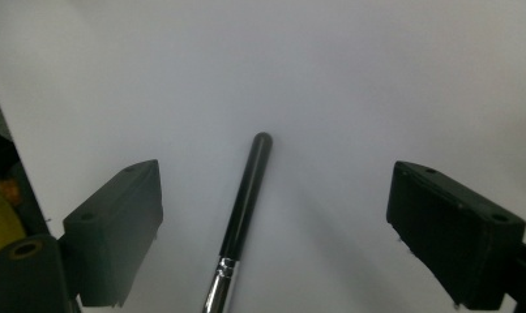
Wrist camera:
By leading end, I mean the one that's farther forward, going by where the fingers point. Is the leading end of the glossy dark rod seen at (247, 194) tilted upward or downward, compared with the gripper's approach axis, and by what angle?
60 degrees up.
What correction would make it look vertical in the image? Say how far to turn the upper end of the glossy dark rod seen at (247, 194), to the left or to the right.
Turn it 17 degrees left.
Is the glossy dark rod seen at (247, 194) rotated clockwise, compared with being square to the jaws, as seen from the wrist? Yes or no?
Yes.
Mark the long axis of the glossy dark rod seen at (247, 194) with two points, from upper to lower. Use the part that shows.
(265, 133) and (228, 258)
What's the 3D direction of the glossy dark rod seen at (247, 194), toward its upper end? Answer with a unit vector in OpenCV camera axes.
[0.28, -0.94, 0.21]
